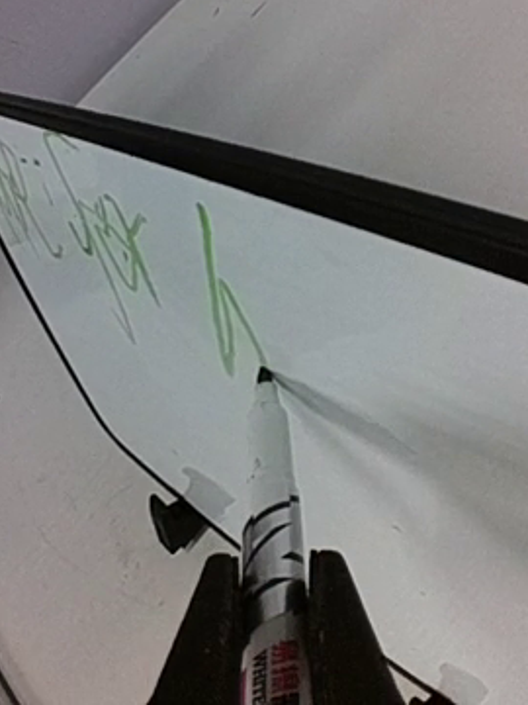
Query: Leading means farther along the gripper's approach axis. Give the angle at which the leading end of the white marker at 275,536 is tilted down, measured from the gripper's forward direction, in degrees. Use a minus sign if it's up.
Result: 9
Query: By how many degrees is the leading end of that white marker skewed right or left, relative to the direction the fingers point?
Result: Left by 1°.
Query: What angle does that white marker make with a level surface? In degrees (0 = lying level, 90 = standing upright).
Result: 27°.
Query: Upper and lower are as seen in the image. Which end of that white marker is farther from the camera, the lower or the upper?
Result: The upper end.
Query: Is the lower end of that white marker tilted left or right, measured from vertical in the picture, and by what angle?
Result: Right by 1°.
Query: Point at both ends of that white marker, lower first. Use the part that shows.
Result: 278,704 and 273,369
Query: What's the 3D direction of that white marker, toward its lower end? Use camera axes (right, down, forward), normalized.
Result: [-0.01, 0.45, -0.89]
